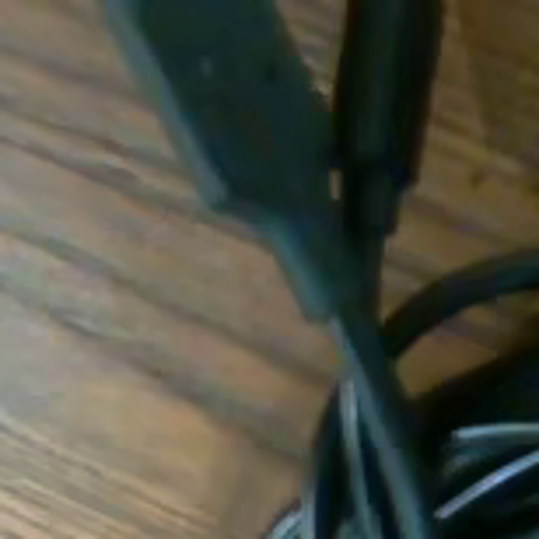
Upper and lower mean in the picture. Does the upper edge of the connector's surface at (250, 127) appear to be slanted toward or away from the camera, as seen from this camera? away from the camera
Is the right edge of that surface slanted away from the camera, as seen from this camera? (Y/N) Y
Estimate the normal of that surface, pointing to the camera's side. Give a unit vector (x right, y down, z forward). [0.51, -0.45, -0.74]
